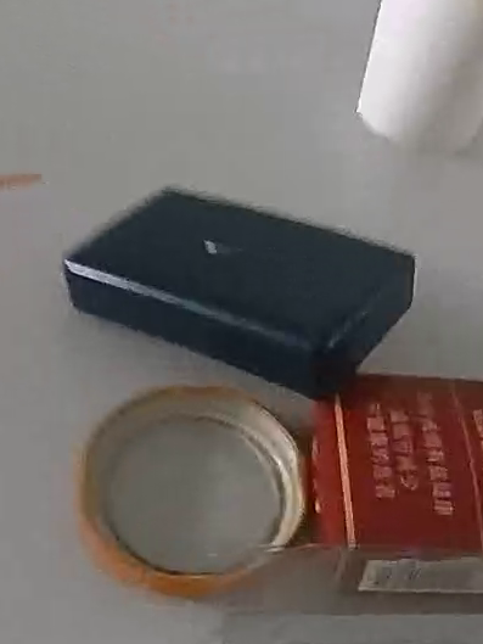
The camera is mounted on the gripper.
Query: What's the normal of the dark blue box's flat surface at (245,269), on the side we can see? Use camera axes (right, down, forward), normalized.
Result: [0.02, -0.82, -0.58]
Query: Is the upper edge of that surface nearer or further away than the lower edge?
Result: Further away.
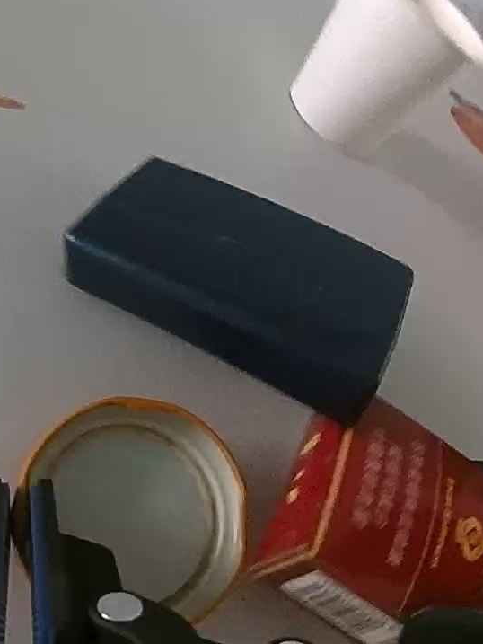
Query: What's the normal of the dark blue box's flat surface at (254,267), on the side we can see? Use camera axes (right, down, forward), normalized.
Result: [0.33, -0.55, -0.77]
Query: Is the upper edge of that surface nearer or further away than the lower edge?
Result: Further away.
